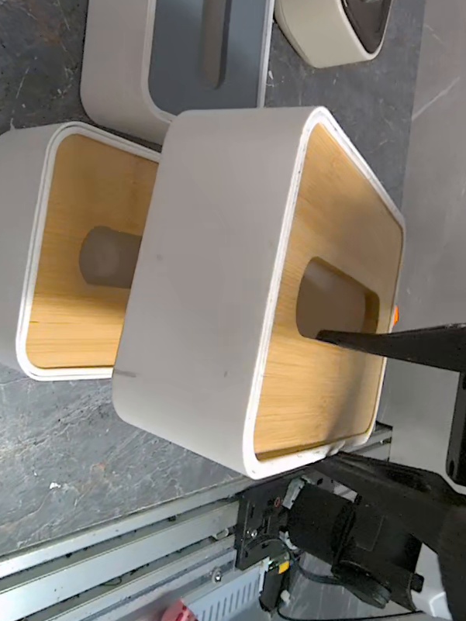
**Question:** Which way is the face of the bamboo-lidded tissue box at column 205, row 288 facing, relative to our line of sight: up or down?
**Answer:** Up.

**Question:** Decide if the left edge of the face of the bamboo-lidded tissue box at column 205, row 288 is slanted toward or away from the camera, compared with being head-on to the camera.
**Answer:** Away.

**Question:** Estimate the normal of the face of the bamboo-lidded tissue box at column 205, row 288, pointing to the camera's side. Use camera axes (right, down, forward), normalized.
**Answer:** (-0.48, -0.09, -0.87)

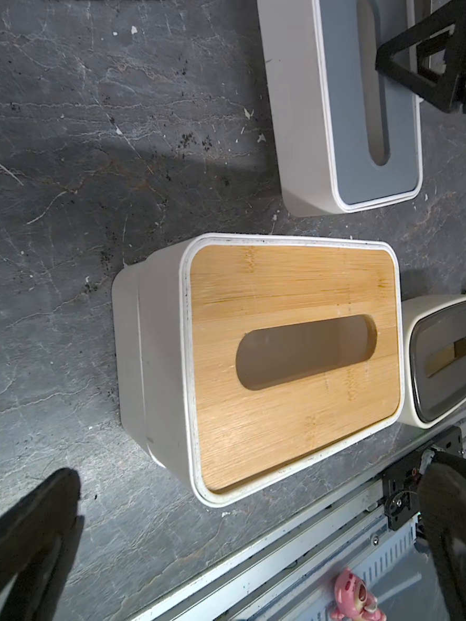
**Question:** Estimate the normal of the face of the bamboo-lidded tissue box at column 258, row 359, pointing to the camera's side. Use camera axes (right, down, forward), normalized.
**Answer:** (0.55, 0.01, -0.84)

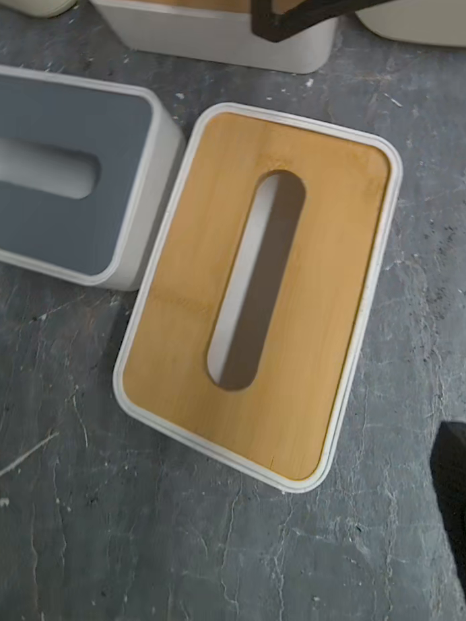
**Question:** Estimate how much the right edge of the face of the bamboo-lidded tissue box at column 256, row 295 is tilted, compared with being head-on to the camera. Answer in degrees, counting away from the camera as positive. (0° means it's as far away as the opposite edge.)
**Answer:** -8

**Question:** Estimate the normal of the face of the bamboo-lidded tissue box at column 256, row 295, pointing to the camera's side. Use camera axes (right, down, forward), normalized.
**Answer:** (-0.20, -0.04, -0.98)

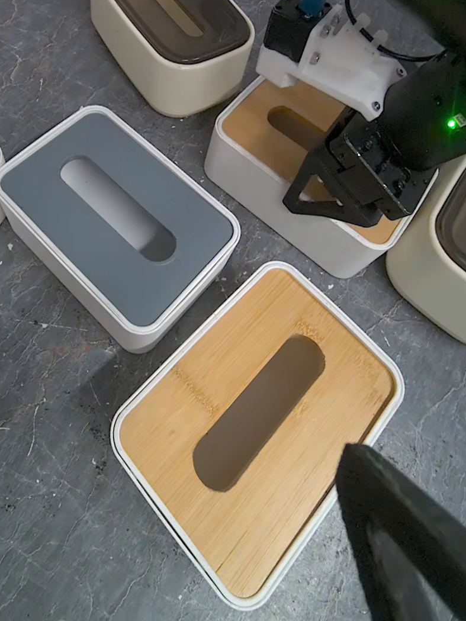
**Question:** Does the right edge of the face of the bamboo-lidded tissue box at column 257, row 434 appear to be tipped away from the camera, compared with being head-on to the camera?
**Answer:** Yes.

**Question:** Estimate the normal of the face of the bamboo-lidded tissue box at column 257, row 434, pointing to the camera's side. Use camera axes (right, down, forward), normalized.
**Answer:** (0.26, -0.34, -0.90)

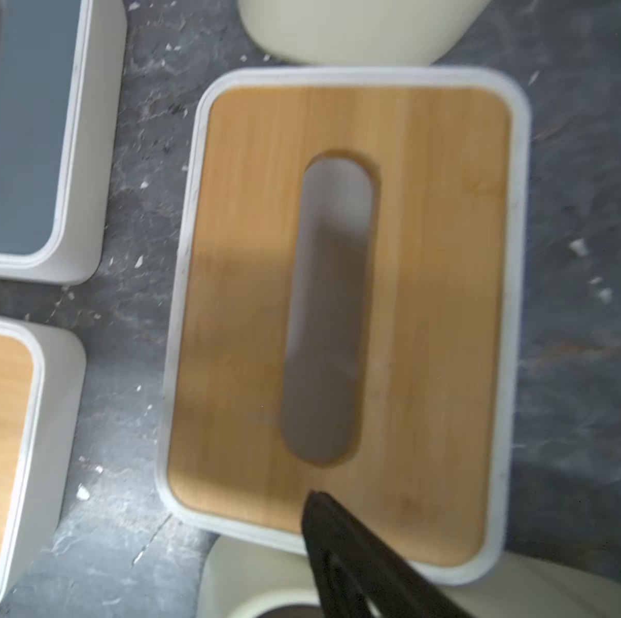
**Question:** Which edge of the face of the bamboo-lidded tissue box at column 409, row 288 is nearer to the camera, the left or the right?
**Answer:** Left.

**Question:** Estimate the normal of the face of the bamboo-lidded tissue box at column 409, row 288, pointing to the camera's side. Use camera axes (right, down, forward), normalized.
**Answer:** (0.30, -0.11, -0.95)

